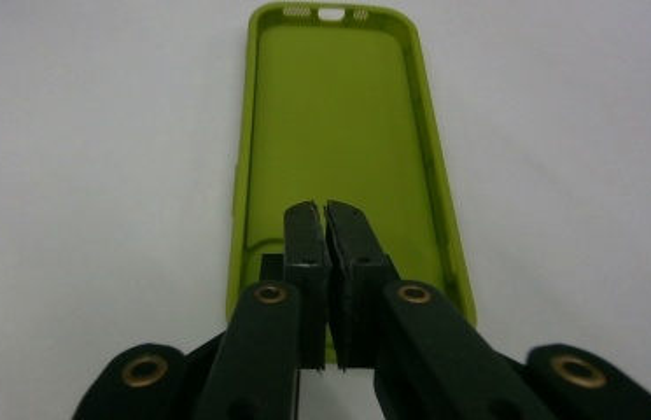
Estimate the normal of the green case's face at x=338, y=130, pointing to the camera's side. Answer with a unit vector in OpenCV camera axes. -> x=0.14, y=-0.44, z=-0.89
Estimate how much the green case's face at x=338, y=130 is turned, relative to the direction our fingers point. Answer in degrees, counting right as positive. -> 4
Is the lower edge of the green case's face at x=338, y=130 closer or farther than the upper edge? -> closer
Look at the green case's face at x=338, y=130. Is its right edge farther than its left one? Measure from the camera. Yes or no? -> yes
